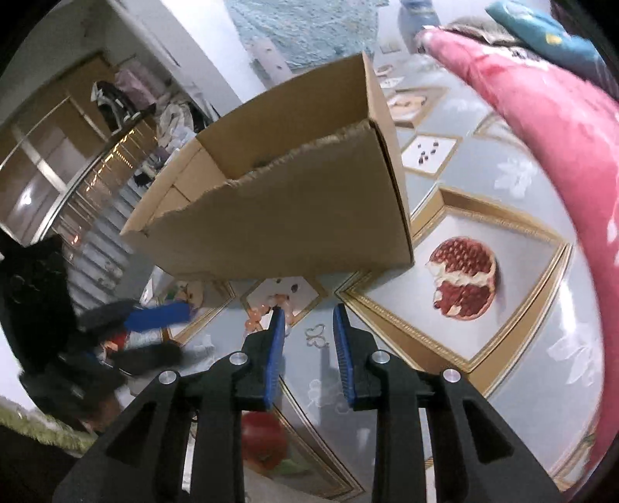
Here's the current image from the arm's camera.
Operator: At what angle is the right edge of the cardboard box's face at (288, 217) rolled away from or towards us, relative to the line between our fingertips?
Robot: 10° towards us
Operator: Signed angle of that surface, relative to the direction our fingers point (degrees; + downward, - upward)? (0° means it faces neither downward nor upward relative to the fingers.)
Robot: 45
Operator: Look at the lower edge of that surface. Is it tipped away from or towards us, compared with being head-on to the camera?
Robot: away from us
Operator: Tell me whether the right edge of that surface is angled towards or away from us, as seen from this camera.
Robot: towards us
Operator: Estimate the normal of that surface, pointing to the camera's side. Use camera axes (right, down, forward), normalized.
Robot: (-0.16, 0.84, -0.52)
